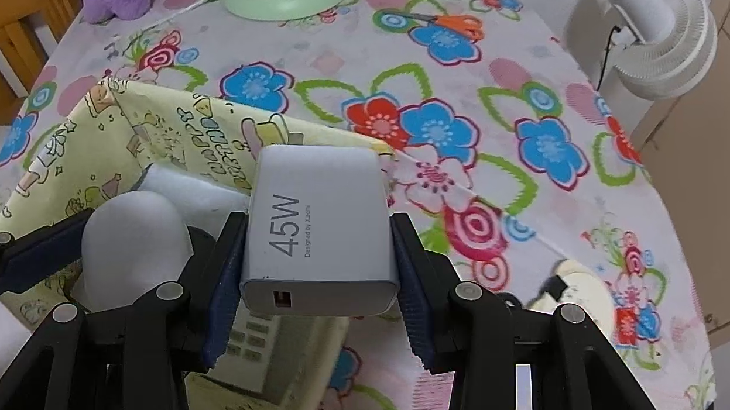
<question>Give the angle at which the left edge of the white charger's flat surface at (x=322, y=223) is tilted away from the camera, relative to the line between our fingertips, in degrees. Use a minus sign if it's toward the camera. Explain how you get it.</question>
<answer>Normal (right, down, forward): [0.12, -0.59, -0.80]
Line between the fingertips: [0.99, -0.01, 0.13]
Result: -1</answer>
